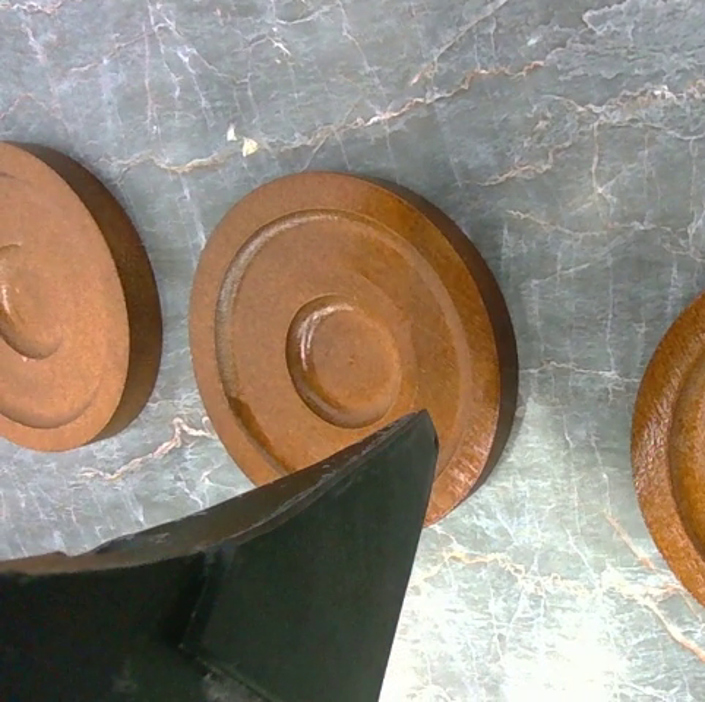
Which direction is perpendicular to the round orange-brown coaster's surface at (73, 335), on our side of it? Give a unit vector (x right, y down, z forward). x=-0.70, y=0.15, z=-0.70
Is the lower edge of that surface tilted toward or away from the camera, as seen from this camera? Away
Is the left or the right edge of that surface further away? Left
